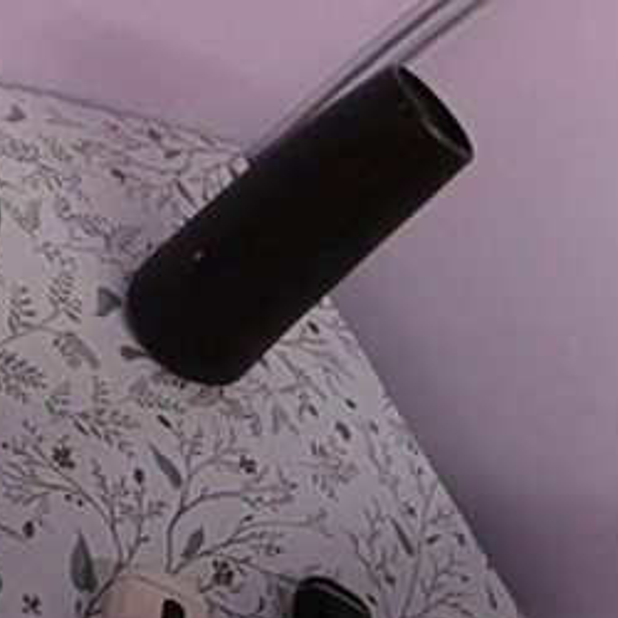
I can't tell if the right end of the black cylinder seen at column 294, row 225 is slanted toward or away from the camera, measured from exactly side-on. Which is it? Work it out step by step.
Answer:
Ends: right column 439, row 99; left column 157, row 360
Axis, left to right (right, down, forward): x=0.69, y=-0.62, z=-0.36
Result: toward the camera
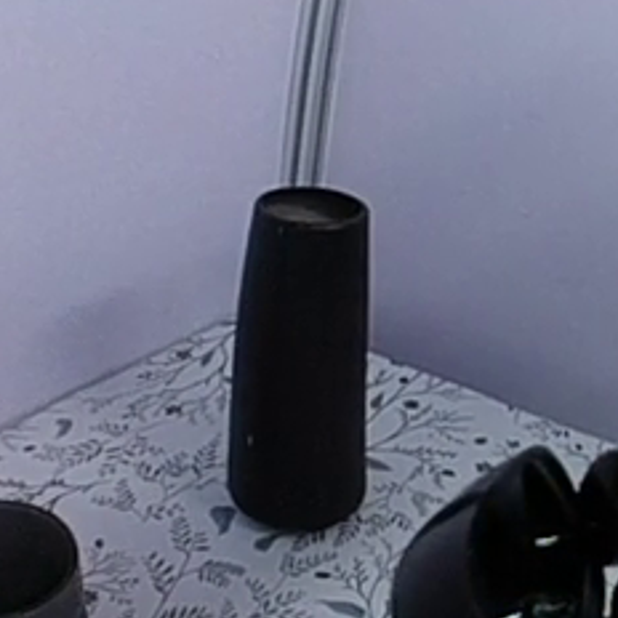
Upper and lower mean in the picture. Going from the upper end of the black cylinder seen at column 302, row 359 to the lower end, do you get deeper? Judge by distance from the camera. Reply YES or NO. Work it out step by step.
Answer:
Ends: lower column 298, row 530; upper column 315, row 188
Axis, upper to lower (right, down, forward): x=-0.07, y=0.92, z=0.38
Result: YES
